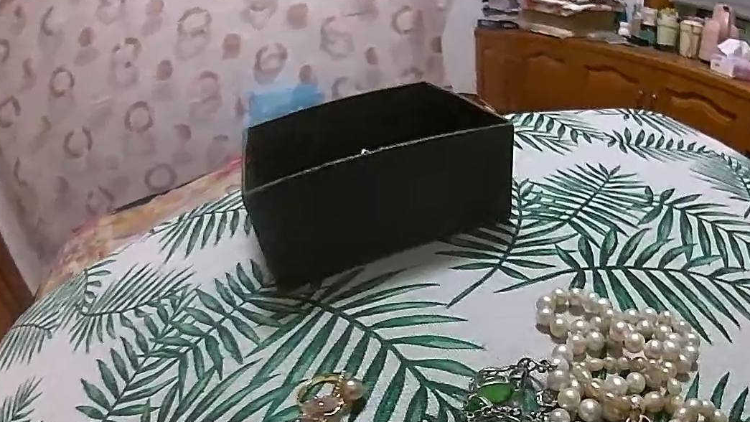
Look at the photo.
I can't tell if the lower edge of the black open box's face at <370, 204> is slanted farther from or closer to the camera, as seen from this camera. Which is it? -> farther
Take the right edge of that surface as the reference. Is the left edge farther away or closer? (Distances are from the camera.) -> closer
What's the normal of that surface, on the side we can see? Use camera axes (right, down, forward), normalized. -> [0.27, 0.43, -0.86]
